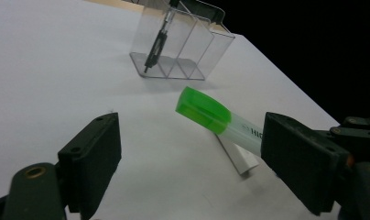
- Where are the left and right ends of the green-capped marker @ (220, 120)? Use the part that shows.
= (179, 96) and (265, 147)
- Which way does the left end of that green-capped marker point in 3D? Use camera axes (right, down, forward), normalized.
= x=-0.82, y=-0.47, z=-0.32
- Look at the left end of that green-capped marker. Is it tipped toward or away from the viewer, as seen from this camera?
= toward
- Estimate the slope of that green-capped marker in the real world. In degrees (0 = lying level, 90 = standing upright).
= 8 degrees
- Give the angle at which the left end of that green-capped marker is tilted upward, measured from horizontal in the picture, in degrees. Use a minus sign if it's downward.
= 31
